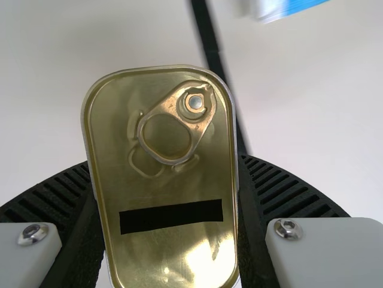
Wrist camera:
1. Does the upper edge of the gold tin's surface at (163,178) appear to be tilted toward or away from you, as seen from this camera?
toward me
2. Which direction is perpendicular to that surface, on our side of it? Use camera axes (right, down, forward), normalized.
[0.10, 0.12, -0.99]
